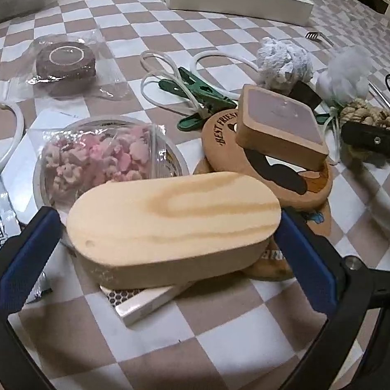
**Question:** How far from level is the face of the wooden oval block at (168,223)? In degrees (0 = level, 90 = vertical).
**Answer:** 9°

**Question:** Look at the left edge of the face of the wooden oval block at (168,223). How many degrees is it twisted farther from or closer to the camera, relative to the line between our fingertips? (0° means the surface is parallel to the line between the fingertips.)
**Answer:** 3° closer to the camera

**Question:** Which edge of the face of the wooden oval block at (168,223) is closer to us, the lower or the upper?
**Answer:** the lower edge

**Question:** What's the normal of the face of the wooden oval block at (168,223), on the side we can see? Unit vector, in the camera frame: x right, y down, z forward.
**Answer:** [0.14, -0.60, -0.79]

